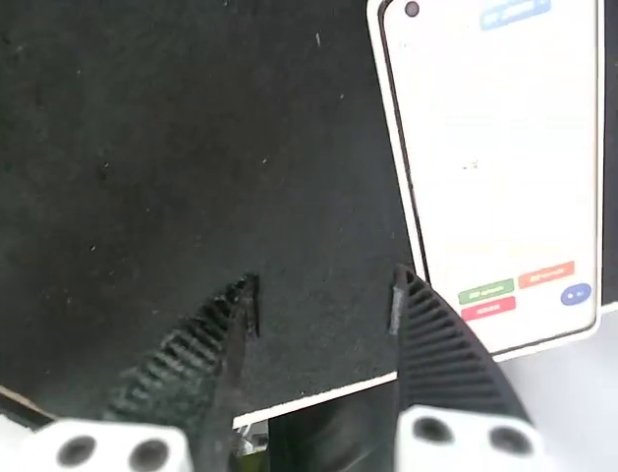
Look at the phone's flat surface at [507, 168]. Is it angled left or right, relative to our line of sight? Right
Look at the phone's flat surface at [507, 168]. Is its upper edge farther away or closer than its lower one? Closer
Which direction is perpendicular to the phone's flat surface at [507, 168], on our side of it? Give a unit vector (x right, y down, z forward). [0.07, 0.43, -0.90]
